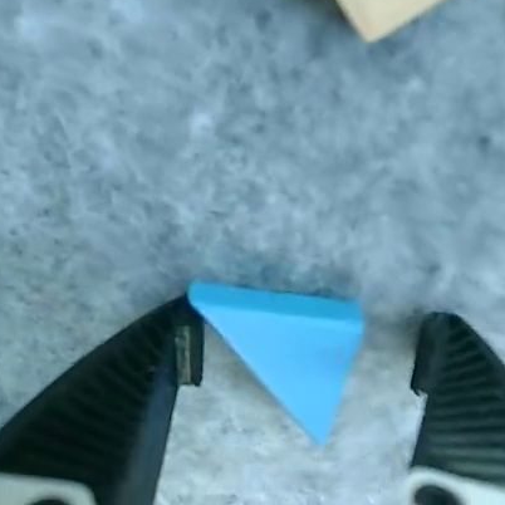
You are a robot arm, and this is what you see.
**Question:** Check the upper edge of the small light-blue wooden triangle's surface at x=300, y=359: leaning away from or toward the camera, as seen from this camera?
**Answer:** toward

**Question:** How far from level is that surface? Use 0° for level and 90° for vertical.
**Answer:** 2°

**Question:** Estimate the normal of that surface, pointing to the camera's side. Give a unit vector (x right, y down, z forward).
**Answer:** (-0.06, 0.57, -0.82)

